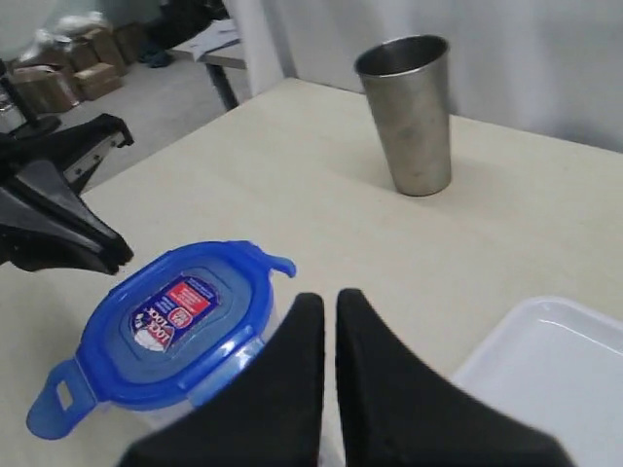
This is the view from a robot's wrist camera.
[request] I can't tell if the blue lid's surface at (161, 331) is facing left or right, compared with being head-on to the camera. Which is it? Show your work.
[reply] Normal (right, down, forward): x=-0.24, y=-0.75, z=-0.61
Result: Left
